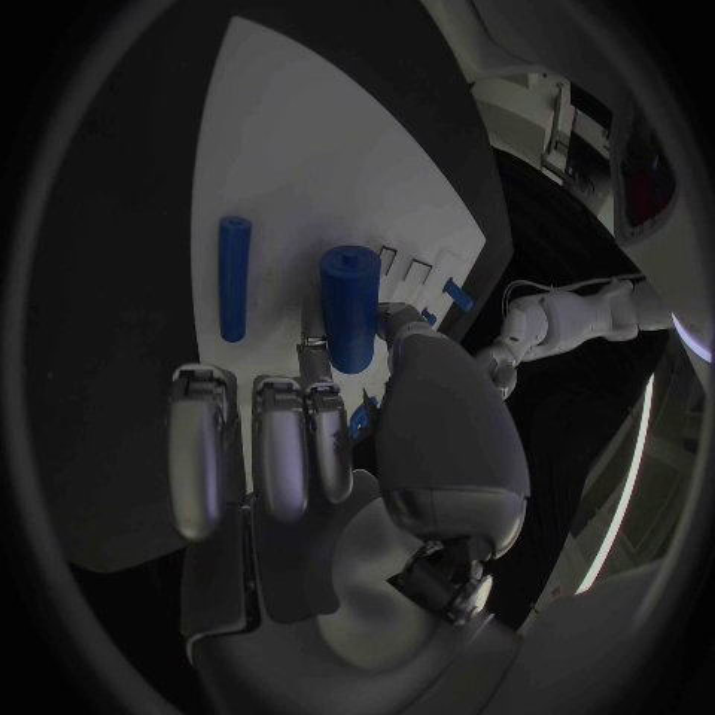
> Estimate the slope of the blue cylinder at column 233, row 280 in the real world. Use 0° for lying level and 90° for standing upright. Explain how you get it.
Ends: upper column 236, row 217; lower column 234, row 342
Axis, lower to upper (right, down, forward): x=0.33, y=-0.73, z=-0.59
Up: x=0.61, y=0.65, z=-0.45
Result: 0°.
